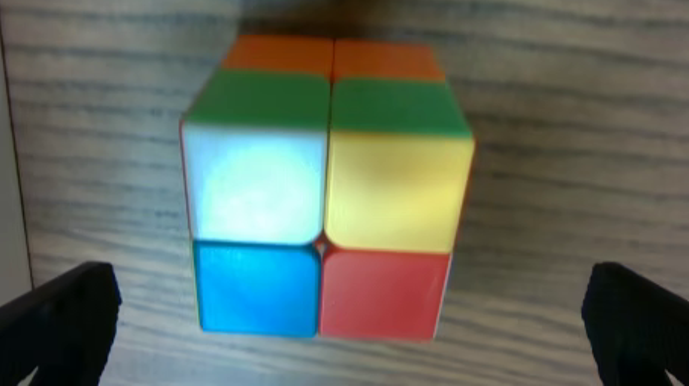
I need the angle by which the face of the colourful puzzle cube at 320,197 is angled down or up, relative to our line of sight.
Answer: 34° down
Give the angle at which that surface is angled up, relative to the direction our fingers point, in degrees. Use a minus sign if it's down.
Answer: 0
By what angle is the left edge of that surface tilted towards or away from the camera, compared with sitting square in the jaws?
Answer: 1° towards
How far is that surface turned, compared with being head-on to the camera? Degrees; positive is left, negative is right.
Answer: 3
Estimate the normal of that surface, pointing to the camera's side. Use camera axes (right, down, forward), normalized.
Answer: [0.00, 0.55, -0.83]
